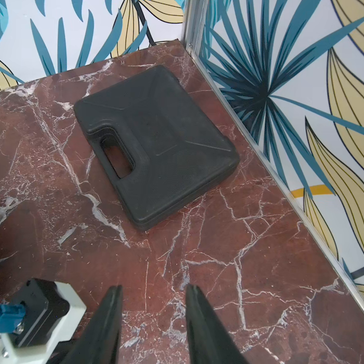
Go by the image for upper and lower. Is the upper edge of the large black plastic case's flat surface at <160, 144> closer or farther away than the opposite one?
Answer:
farther away
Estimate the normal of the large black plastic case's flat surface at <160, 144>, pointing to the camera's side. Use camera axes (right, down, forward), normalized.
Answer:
(0.13, -0.40, -0.91)
